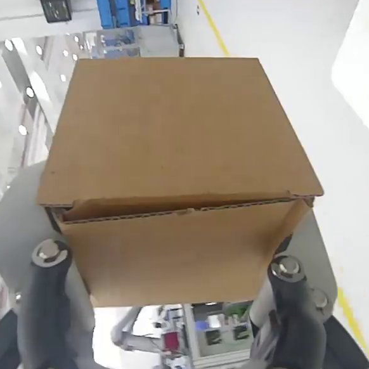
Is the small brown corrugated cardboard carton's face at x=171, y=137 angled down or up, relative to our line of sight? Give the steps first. Normal (right, down, forward): [0.07, -0.62, -0.78]
Result: Up.
